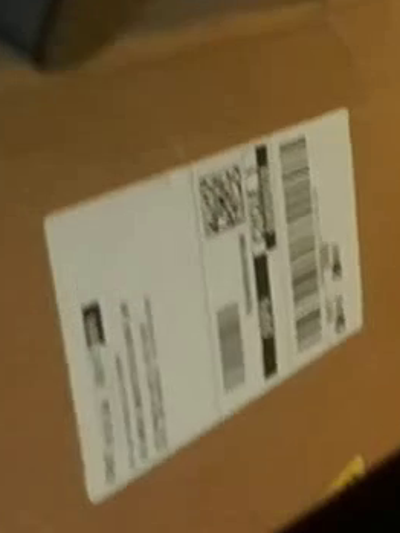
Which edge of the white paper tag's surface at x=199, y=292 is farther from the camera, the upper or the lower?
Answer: Lower.
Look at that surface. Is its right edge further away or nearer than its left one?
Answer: Further away.
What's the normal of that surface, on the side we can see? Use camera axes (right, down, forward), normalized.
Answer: x=0.73, y=0.15, z=-0.66
